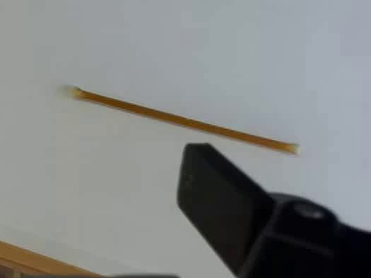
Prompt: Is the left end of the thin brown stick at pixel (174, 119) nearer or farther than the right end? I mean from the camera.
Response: nearer

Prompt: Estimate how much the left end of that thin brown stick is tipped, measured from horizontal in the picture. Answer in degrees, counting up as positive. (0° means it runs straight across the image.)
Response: 15

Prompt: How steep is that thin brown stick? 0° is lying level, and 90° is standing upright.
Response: 1 deg

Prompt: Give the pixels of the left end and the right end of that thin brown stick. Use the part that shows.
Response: (69, 91) and (298, 151)

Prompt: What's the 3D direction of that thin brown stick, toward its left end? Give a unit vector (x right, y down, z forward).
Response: (-0.90, -0.25, -0.36)

